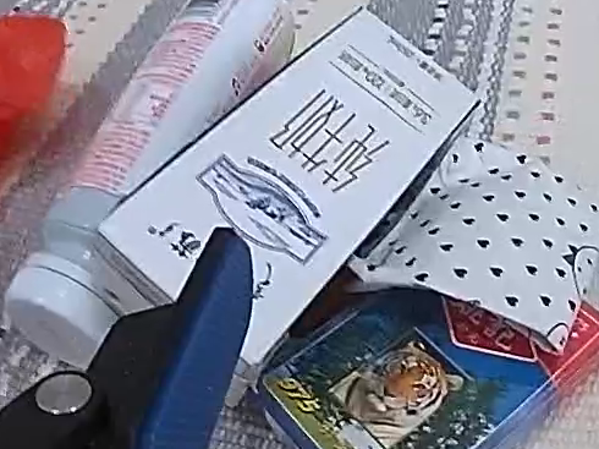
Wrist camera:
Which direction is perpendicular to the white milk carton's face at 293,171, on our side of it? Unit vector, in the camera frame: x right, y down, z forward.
(0.30, -0.44, -0.85)

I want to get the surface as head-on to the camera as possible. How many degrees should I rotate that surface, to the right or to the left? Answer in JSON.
{"turn": "left", "degrees": 20}

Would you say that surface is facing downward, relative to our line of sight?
no

